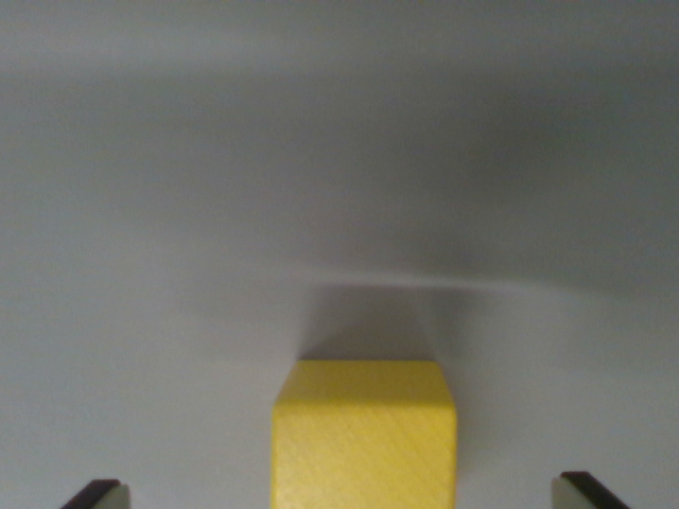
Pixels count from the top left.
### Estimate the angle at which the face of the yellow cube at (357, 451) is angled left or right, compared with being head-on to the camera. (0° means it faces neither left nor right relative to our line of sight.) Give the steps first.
Normal (right, down, forward): [-0.03, -0.03, -1.00]
Result: 0 degrees

